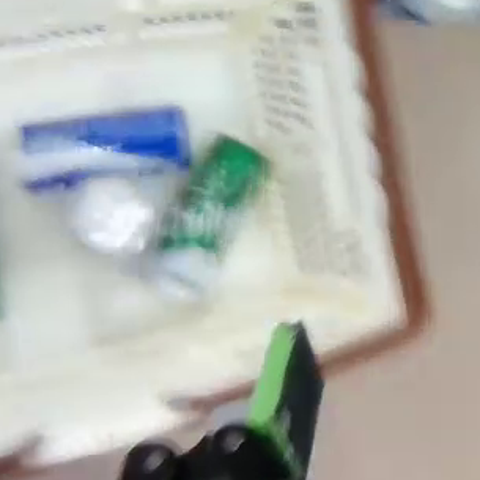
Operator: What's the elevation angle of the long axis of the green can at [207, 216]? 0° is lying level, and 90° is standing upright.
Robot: 1 deg
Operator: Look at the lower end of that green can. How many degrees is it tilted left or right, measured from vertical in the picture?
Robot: Left by 27 deg
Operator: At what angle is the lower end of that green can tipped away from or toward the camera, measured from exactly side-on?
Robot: Toward by 8 deg
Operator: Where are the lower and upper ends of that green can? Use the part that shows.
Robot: [171, 289] and [245, 143]
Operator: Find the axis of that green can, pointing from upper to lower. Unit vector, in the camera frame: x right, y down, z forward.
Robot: [-0.44, 0.89, -0.12]
